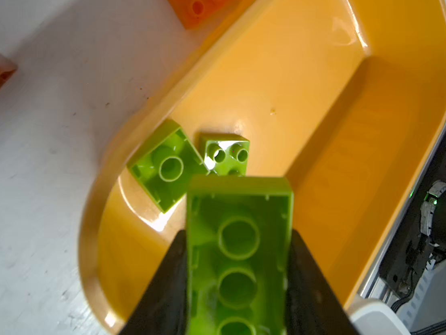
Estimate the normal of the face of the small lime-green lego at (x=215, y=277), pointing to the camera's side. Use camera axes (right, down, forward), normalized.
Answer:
x=-0.01, y=0.30, z=-0.95
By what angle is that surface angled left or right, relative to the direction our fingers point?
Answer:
2° right
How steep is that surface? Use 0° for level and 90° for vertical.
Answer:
28°
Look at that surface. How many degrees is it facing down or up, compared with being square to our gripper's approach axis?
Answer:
25° up
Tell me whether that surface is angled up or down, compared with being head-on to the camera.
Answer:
Down
